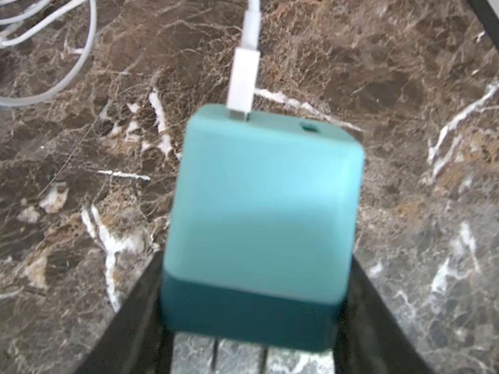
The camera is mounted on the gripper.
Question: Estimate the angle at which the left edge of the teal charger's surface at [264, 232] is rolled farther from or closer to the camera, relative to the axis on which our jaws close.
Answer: 1 degree farther

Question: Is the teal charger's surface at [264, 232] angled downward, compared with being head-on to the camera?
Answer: yes

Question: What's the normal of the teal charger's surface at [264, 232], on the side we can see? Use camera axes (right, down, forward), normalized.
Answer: [-0.02, 0.31, -0.95]

